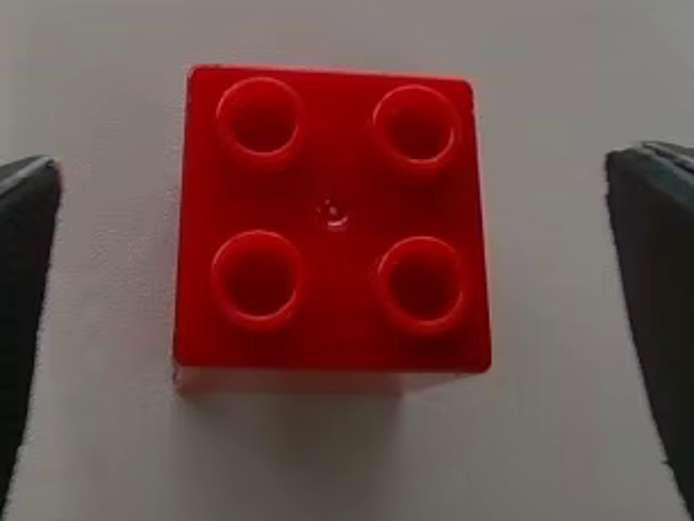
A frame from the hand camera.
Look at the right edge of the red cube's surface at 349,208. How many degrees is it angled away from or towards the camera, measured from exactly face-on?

8 degrees away

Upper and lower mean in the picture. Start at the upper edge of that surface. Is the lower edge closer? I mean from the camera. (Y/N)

Y

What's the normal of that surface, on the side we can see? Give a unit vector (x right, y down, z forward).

[0.14, -0.19, -0.97]

